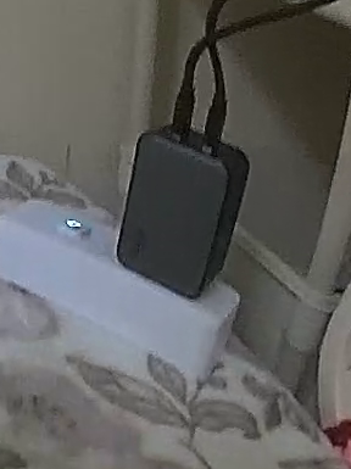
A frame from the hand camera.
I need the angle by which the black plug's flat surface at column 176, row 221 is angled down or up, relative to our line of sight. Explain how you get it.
Normal (right, down, forward): [-0.26, 0.31, -0.91]
Result: Down by 18 deg
